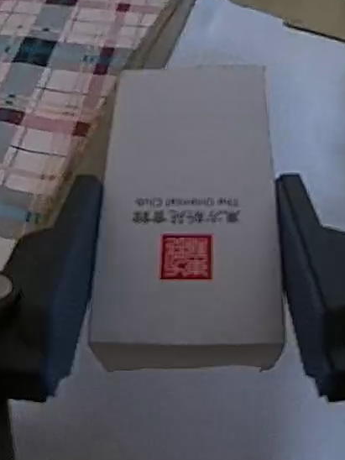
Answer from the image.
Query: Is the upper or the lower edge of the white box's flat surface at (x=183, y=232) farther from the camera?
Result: upper
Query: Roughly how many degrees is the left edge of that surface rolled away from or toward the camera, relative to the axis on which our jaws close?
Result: 4° away
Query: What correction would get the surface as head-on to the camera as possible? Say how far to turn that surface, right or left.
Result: turn it 3° right
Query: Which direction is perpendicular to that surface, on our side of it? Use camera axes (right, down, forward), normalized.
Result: (-0.07, -0.40, -0.91)
